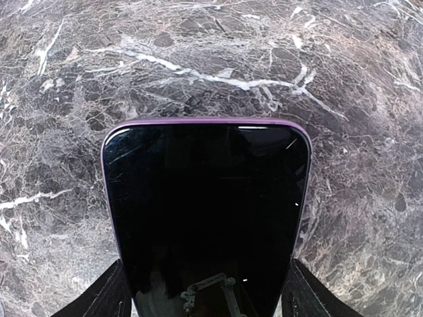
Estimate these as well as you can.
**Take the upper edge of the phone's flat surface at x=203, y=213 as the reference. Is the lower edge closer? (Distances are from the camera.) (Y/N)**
N

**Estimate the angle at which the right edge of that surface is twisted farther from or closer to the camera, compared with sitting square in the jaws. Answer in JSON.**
{"direction": "farther", "degrees": 3}

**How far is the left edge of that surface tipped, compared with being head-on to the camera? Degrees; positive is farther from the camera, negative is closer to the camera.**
-2

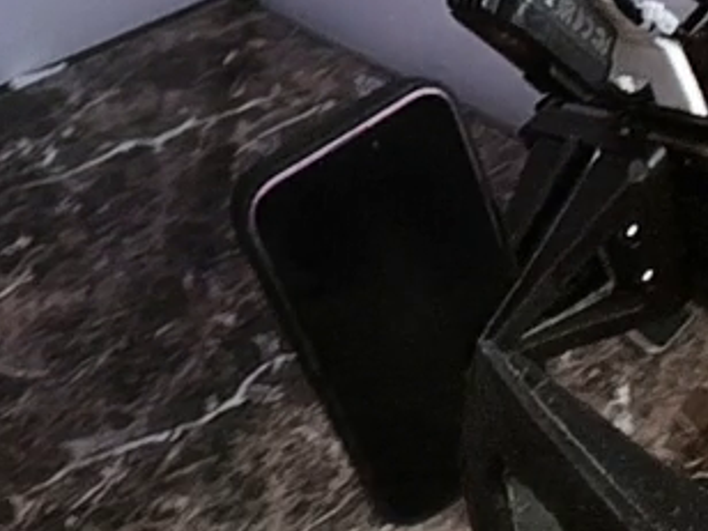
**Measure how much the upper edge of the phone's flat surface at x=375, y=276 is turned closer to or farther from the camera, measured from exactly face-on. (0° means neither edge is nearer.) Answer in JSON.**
{"direction": "closer", "degrees": 21}

